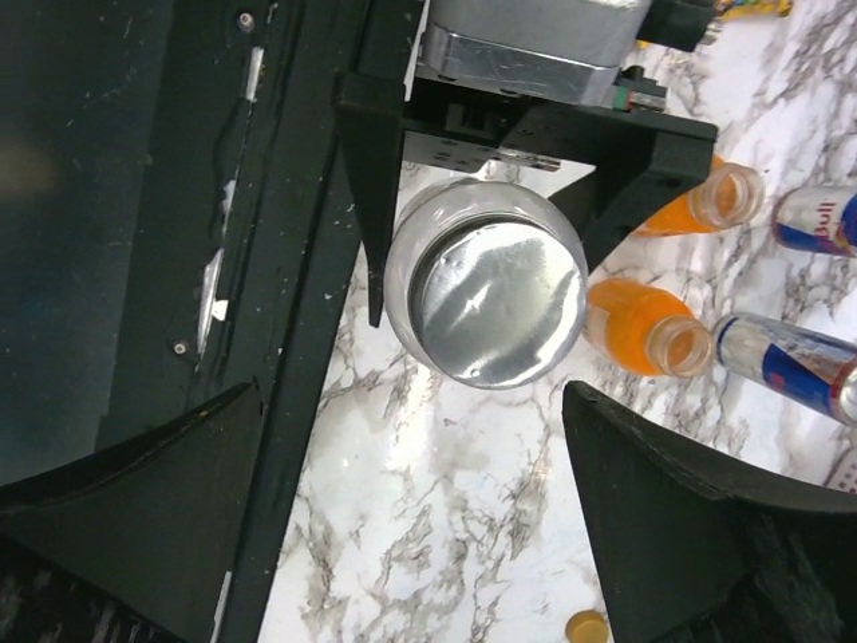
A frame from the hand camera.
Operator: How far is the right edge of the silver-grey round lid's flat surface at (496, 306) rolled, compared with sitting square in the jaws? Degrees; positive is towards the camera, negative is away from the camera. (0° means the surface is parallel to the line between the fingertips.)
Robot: -1
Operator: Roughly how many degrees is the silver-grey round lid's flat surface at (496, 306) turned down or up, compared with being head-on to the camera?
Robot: 13 deg down
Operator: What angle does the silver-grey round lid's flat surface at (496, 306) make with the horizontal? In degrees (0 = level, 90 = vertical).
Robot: 5 deg
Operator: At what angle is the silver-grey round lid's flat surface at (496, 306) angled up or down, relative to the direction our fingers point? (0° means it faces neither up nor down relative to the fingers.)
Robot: 35 deg up
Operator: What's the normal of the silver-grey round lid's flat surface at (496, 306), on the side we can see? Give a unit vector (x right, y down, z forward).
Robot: x=0.02, y=0.24, z=-0.97
